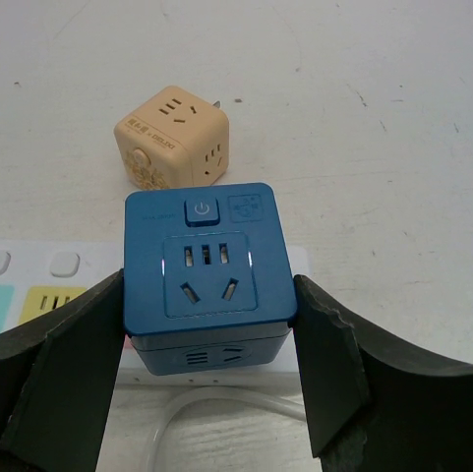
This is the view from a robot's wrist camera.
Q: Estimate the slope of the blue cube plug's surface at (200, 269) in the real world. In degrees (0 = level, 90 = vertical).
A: 3°.
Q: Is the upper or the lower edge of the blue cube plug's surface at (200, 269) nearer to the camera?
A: Lower.
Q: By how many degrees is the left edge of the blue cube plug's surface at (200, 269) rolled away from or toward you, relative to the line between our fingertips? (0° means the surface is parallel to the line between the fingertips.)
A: Toward by 2°.
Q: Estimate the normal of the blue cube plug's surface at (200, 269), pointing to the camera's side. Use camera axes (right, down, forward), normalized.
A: x=0.06, y=-0.51, z=-0.86
